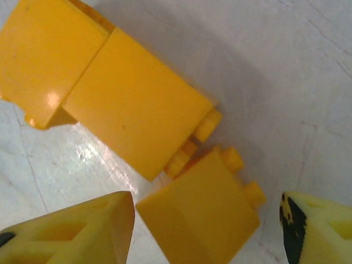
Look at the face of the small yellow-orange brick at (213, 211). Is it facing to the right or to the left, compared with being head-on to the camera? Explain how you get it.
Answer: Normal (right, down, forward): [0.44, -0.25, -0.86]
Result: To the right.
